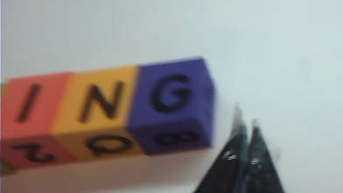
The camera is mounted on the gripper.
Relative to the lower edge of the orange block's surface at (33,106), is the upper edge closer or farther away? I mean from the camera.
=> farther away
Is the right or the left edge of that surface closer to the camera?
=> the right edge
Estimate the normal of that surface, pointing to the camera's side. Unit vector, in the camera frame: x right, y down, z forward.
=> (-0.28, -0.50, -0.82)
